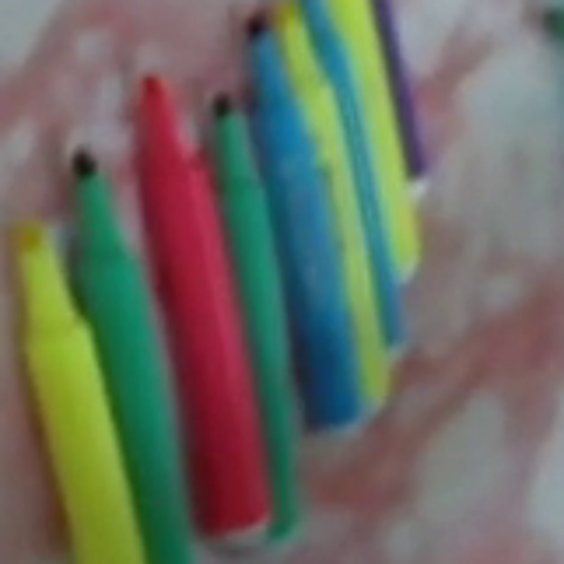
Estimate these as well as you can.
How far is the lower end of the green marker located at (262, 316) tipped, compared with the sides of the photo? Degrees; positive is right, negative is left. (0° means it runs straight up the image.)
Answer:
9
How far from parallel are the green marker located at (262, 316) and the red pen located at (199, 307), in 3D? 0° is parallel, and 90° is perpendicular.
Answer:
5 degrees
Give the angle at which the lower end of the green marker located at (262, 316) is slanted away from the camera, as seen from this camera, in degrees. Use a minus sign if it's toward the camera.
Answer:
7
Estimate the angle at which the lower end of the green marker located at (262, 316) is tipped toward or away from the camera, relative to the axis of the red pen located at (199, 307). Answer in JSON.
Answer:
{"direction": "toward", "degrees": 5}
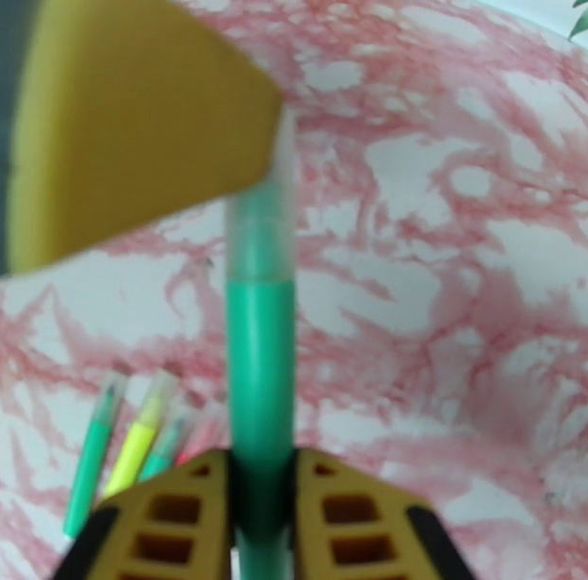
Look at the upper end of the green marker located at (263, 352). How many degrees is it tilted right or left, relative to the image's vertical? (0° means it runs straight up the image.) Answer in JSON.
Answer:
{"direction": "right", "degrees": 1}
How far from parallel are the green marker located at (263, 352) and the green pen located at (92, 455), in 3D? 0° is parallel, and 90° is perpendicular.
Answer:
25 degrees
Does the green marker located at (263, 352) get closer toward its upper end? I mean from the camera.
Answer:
yes
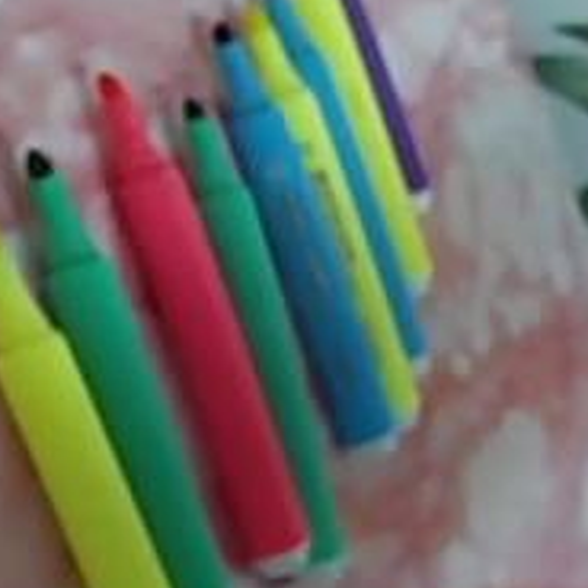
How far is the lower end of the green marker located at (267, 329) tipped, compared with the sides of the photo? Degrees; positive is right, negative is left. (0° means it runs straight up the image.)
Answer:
18
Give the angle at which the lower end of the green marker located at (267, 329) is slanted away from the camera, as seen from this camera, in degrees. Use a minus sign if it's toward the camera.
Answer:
0
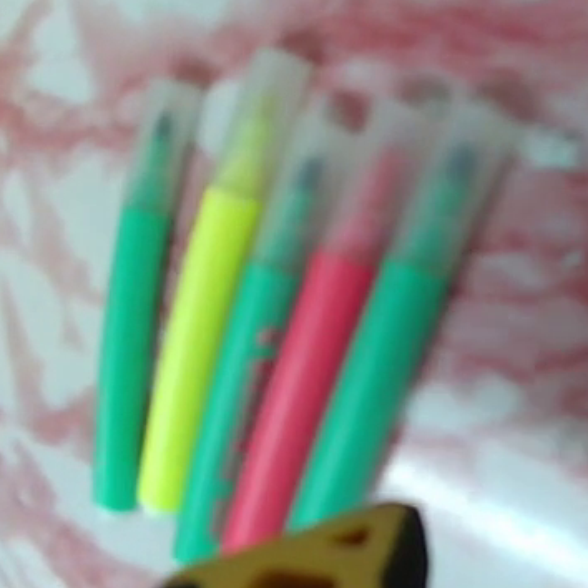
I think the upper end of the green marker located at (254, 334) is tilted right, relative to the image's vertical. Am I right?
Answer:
yes
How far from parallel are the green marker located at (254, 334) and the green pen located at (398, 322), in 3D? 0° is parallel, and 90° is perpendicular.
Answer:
2 degrees
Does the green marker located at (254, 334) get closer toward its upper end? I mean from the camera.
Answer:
yes
